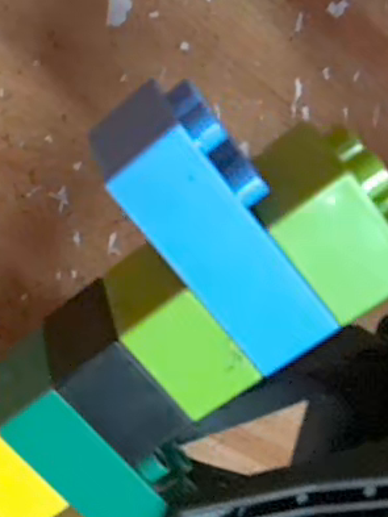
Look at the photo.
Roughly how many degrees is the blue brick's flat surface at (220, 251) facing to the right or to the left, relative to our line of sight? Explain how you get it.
Normal (right, down, forward): x=0.04, y=0.63, z=-0.77
Result: To the right by 4 degrees
